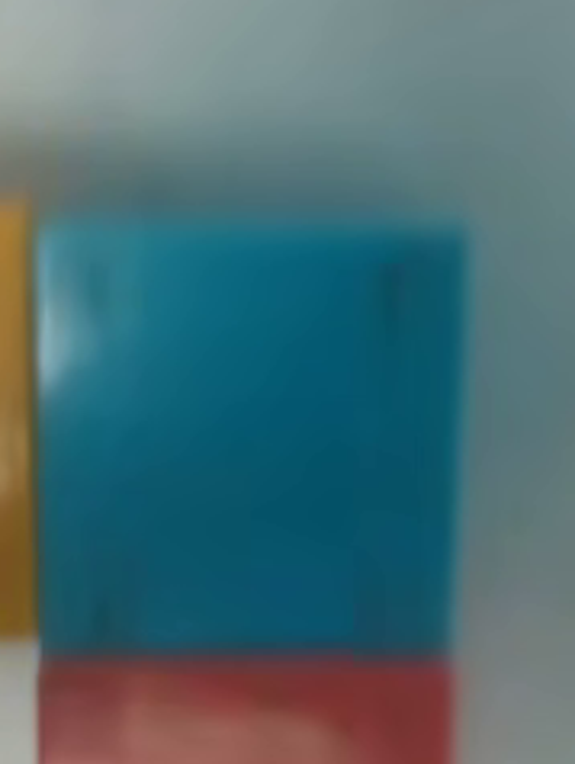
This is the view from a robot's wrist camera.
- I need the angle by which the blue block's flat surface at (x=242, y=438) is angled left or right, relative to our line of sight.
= 2 deg right
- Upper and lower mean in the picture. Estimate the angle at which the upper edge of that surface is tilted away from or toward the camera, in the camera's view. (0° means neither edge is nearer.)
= 6 deg toward the camera
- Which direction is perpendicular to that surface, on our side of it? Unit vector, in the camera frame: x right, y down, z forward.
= (0.06, 0.08, -0.99)
